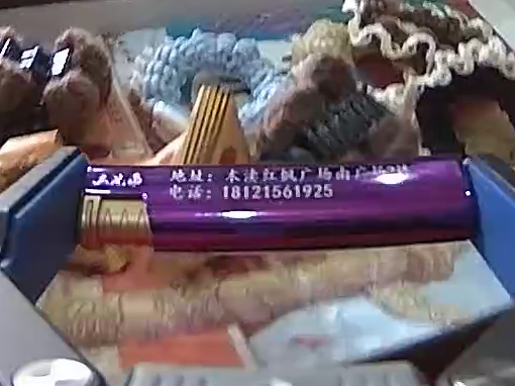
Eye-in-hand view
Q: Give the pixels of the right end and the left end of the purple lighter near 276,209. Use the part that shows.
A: 475,199 and 77,208
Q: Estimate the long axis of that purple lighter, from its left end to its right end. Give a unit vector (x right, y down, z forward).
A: x=1.00, y=-0.02, z=-0.04
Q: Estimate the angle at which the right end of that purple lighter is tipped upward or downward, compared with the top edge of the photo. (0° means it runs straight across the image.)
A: 1° upward.
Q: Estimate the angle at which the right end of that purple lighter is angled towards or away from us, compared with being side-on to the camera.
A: 1° towards us.
